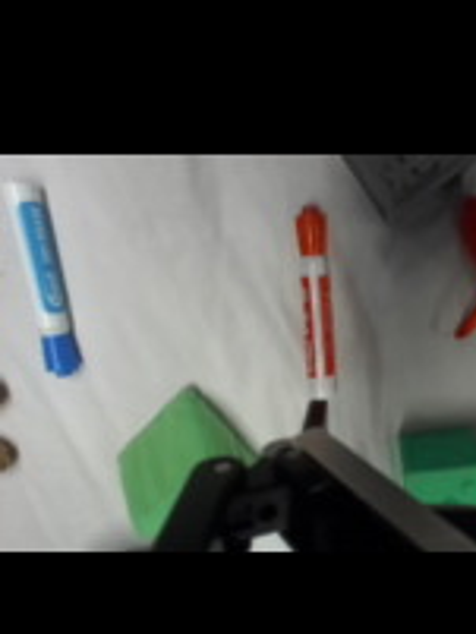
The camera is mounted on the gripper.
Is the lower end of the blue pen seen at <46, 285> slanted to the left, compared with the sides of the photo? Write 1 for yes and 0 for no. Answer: 0
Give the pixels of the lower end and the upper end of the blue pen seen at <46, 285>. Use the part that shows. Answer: <66, 376> and <23, 183>
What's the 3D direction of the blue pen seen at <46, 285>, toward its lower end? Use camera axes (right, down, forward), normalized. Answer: (0.10, 0.99, 0.08)
